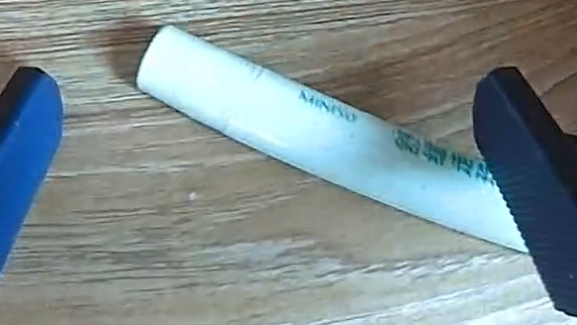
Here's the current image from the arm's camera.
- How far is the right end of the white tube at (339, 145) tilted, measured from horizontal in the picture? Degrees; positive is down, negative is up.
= 24
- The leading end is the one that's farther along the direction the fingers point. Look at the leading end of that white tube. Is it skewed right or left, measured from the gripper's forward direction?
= Left
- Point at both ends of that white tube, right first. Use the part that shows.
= (538, 225) and (144, 50)
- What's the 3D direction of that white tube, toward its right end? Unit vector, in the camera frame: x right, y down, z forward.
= x=0.90, y=0.44, z=0.02
